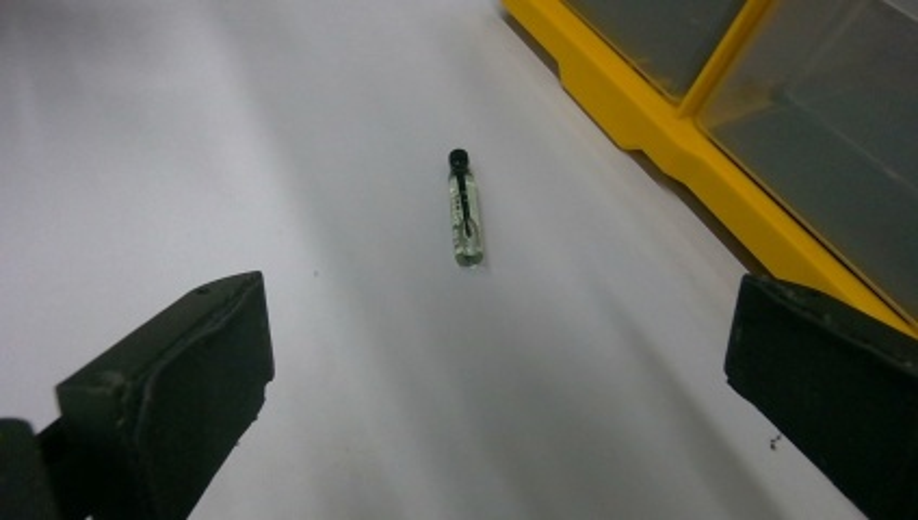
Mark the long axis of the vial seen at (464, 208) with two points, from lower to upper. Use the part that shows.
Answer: (470, 265) and (458, 150)
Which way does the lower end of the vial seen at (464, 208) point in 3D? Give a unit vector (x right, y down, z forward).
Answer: x=0.08, y=0.85, z=-0.53
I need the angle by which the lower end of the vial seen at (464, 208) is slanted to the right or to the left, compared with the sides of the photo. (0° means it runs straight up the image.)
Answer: 6 degrees to the right
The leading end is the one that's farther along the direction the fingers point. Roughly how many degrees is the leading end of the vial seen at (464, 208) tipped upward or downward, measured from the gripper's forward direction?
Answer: 40 degrees upward
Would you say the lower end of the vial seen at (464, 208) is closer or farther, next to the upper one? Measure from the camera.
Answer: closer
